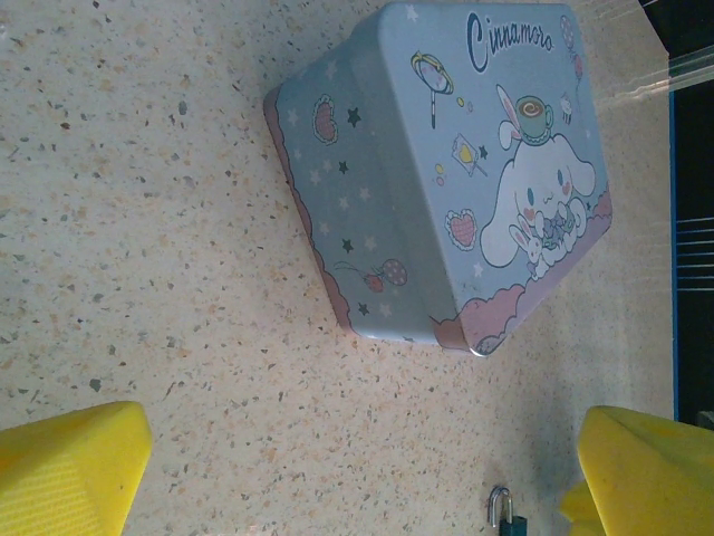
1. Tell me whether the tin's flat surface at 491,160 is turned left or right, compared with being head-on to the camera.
right
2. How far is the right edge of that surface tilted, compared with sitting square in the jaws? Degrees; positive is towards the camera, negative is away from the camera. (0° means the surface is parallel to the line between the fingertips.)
-42
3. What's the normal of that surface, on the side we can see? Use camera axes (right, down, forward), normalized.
x=0.66, y=-0.04, z=-0.75
